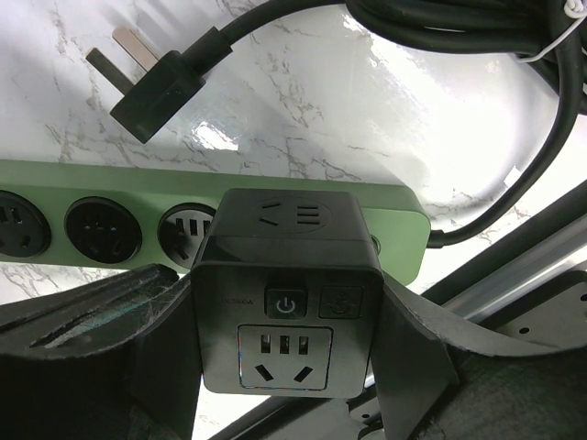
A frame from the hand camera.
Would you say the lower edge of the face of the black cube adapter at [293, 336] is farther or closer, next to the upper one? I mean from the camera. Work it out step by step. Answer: Normal (right, down, forward): x=0.01, y=0.44, z=-0.90
Result: Farther
